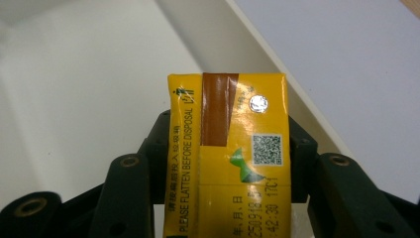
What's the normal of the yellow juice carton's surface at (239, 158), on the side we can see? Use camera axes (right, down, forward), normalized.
x=-0.01, y=-0.23, z=-0.97
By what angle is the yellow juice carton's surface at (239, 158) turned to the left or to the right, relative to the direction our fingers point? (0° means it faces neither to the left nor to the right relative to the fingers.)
left by 1 degree
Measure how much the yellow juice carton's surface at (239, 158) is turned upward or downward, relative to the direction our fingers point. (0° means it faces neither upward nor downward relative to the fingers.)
up by 31 degrees
